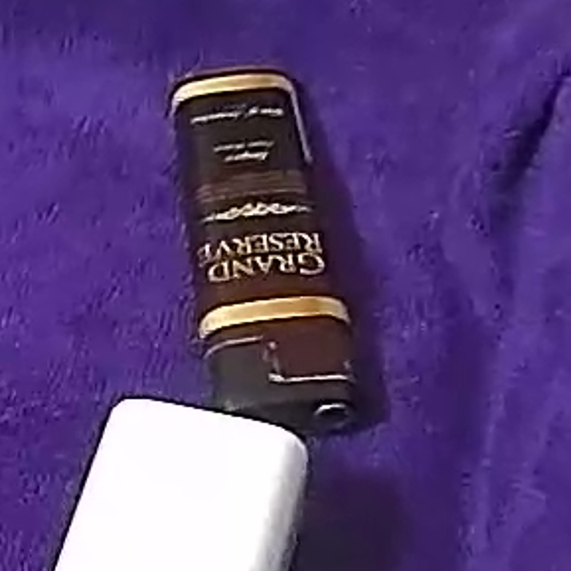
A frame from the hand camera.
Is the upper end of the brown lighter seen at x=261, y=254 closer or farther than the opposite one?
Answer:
farther
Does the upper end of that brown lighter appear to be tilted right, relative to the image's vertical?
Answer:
no
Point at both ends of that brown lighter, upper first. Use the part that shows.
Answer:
x=223, y=70 and x=296, y=439
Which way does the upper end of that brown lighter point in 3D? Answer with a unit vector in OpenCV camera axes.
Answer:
x=-0.15, y=-0.75, z=0.65
